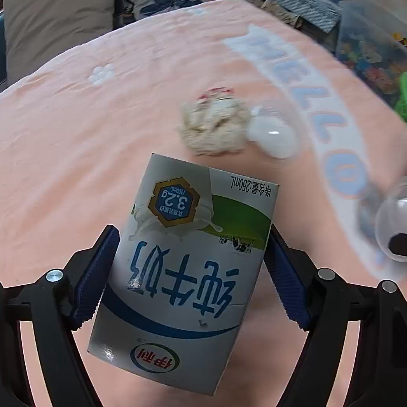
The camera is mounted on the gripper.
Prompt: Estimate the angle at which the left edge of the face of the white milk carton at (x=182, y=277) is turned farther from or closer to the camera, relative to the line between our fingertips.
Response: 4 degrees farther

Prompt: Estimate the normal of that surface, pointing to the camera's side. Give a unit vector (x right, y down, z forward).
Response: x=0.01, y=-0.24, z=-0.97

